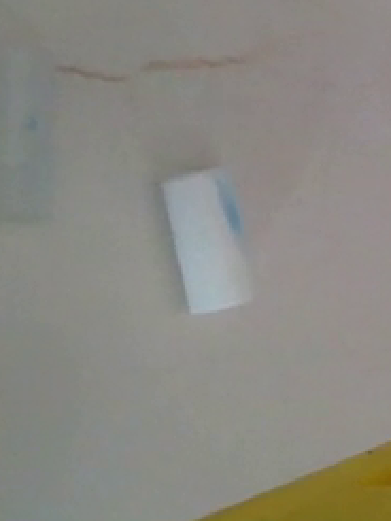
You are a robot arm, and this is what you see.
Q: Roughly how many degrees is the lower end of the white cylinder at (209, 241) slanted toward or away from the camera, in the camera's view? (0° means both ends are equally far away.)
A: 3 degrees away
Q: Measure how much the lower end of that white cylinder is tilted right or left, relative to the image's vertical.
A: 14 degrees right
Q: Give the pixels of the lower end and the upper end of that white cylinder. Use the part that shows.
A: (226, 309) and (192, 173)
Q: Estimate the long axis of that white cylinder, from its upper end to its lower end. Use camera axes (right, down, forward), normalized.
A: [0.24, 0.97, 0.07]
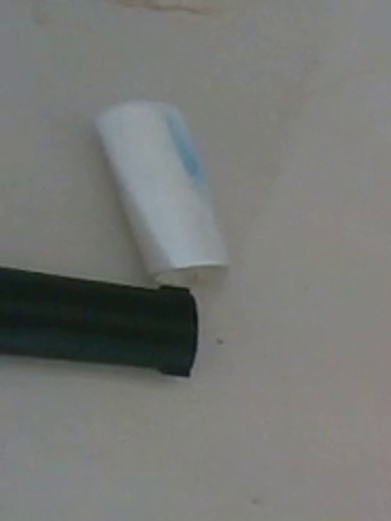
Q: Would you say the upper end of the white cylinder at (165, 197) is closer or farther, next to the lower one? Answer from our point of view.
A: farther
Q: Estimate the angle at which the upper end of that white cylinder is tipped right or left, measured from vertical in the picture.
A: 18 degrees left
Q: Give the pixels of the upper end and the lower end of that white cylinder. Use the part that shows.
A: (134, 102) and (192, 285)
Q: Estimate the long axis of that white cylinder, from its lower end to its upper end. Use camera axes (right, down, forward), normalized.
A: [-0.21, -0.95, 0.23]
